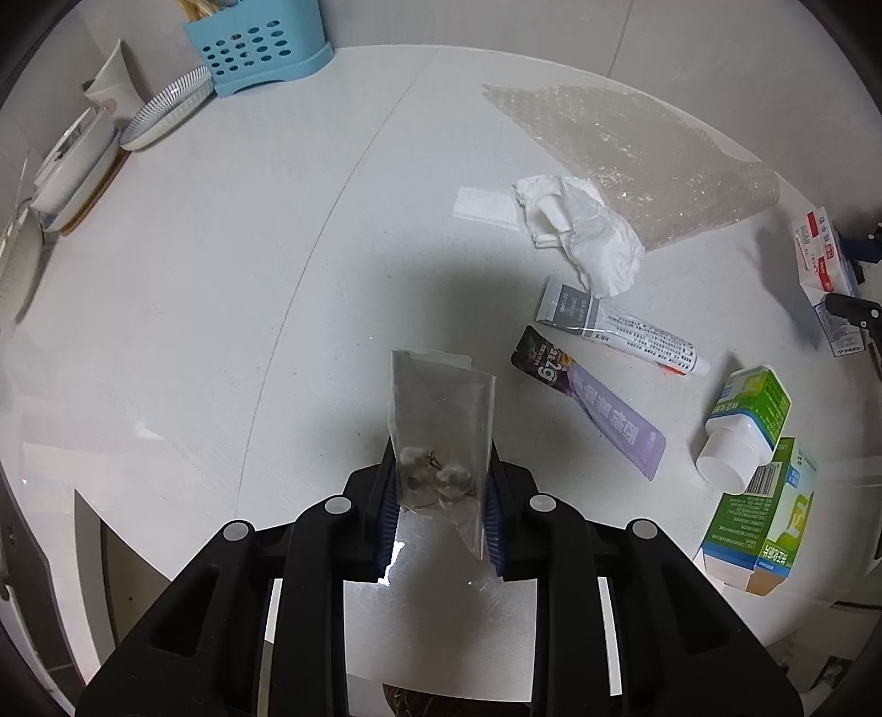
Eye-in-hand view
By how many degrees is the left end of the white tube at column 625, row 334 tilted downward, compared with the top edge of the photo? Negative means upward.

-23

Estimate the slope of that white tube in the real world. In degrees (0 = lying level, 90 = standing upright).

6°

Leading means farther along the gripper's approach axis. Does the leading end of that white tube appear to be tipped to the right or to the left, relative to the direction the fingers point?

Left

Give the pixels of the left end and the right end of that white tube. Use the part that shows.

column 539, row 300 and column 708, row 372

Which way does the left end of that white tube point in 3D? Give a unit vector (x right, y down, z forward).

[-0.91, -0.35, 0.23]

